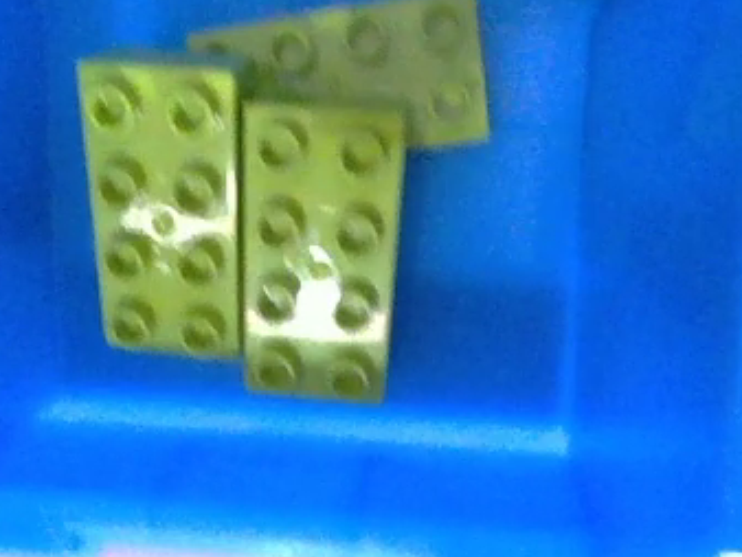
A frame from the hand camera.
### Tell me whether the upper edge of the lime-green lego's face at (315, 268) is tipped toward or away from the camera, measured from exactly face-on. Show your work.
Normal (right, down, forward): x=0.01, y=0.31, z=-0.95
Result: Toward

